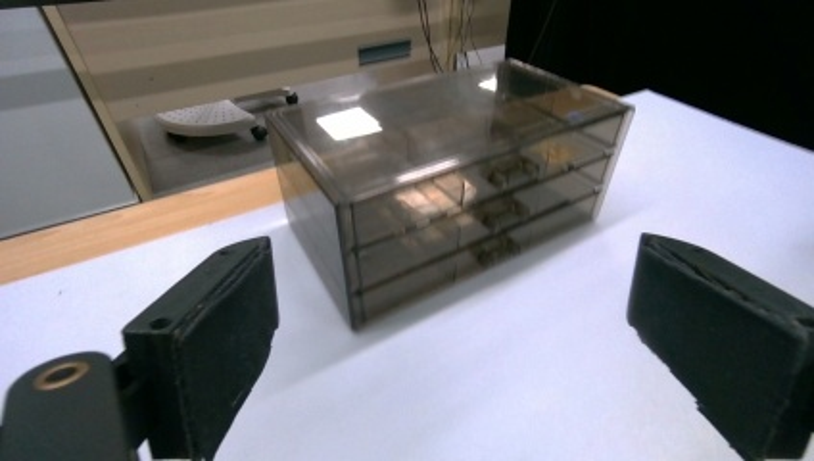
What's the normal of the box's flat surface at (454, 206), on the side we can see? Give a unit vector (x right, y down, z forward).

[0.52, 0.53, -0.67]

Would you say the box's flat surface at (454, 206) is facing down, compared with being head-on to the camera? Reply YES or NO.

YES

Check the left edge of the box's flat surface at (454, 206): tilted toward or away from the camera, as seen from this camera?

Toward

